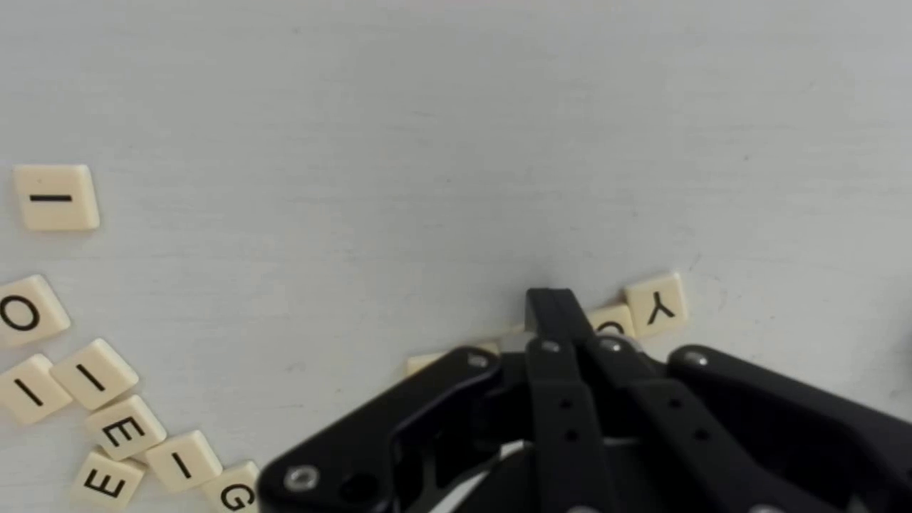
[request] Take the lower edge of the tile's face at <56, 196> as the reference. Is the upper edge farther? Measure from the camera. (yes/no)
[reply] no
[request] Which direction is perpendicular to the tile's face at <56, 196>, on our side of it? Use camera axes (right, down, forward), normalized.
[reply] [0.07, 0.29, -0.95]
